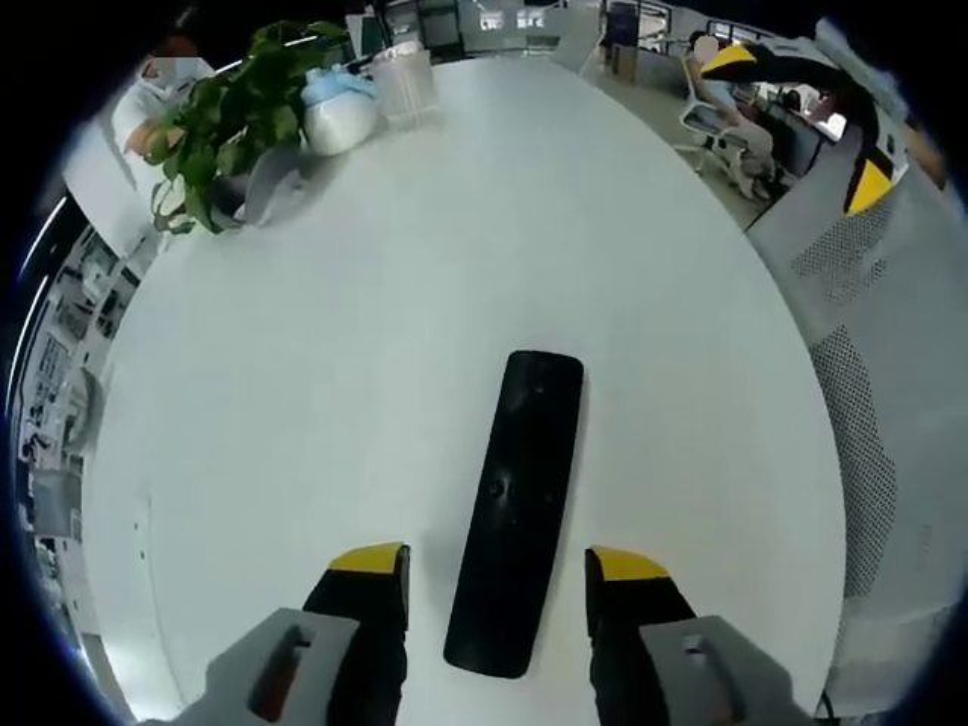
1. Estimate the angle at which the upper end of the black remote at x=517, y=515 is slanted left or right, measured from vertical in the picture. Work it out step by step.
Ends: upper x=547, y=352; lower x=479, y=673
Result: 12° right
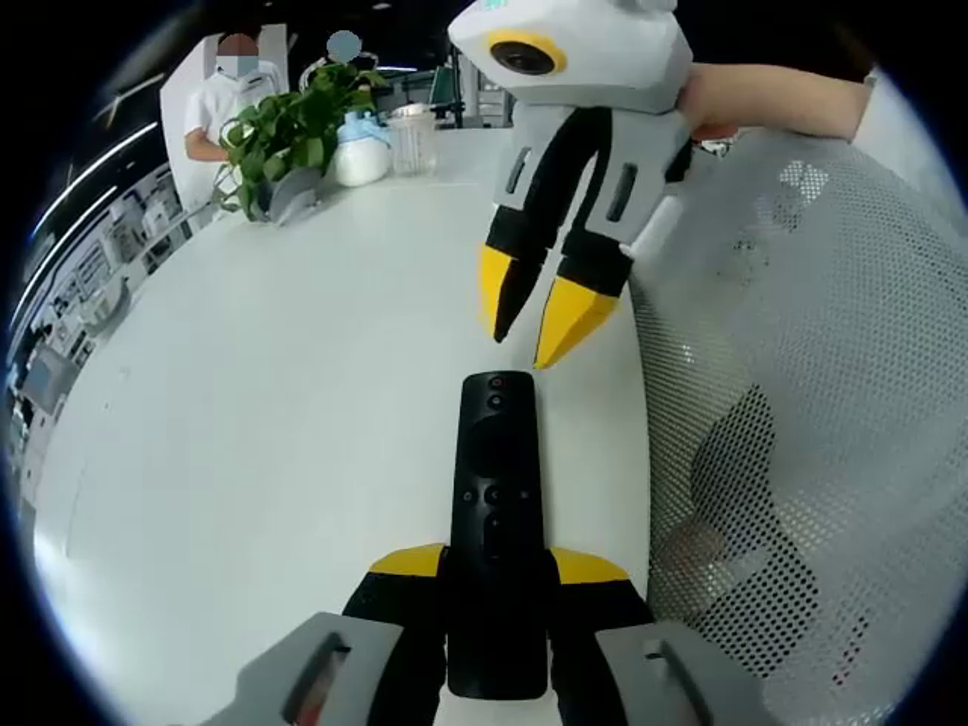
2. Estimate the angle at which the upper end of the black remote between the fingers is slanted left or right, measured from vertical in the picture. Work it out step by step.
Ends: upper x=495, y=373; lower x=501, y=699
Result: 1° left
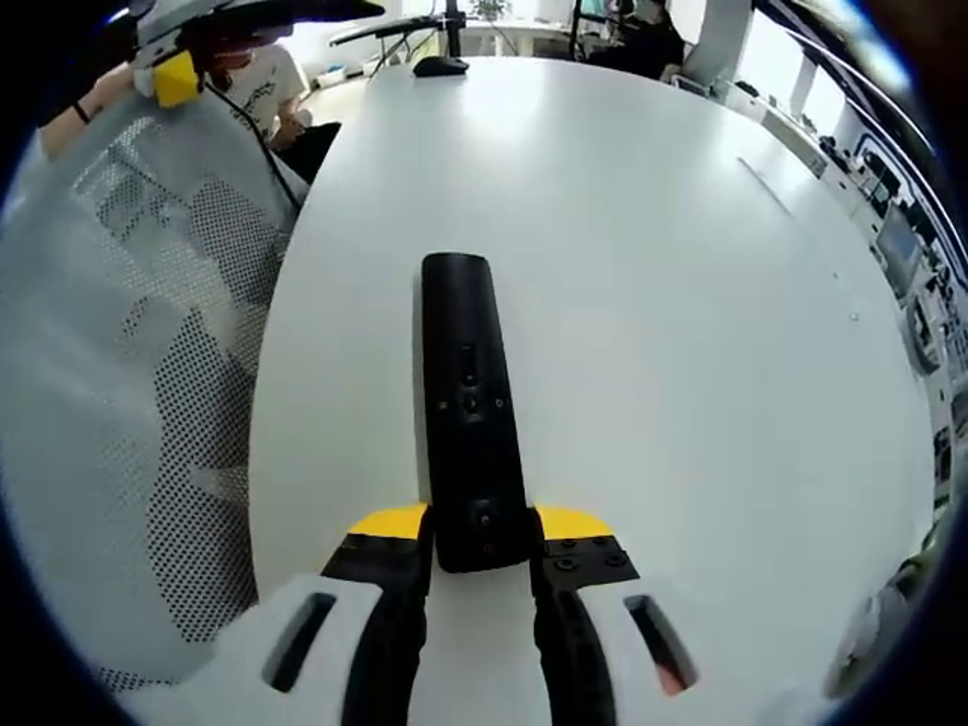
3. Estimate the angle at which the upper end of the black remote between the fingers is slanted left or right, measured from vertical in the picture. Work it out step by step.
Ends: upper x=452, y=252; lower x=485, y=570
Result: 6° left
